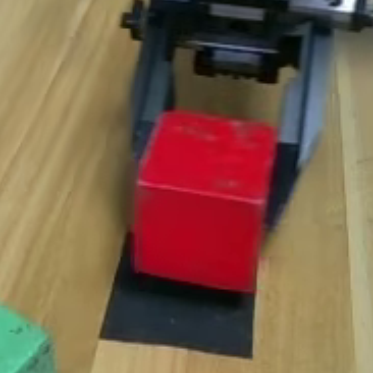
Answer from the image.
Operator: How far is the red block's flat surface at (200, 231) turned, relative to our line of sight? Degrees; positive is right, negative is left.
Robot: -12
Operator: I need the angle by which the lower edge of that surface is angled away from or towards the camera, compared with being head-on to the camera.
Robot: away by 40 degrees
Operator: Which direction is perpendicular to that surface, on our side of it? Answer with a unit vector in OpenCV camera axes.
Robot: [-0.17, 0.59, -0.78]
